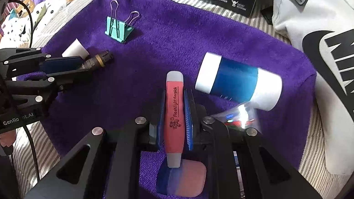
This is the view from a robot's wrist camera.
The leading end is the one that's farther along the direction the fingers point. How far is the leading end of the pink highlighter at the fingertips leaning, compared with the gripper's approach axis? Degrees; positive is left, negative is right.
-1
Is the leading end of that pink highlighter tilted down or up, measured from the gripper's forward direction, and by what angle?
31° up.
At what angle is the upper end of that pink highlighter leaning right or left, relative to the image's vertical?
1° right.
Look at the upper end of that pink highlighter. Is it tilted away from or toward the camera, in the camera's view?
Away from the camera.
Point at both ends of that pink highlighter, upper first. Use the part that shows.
(175,71) and (173,167)
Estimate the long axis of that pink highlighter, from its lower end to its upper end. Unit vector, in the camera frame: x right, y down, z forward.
[0.01, -0.89, 0.45]
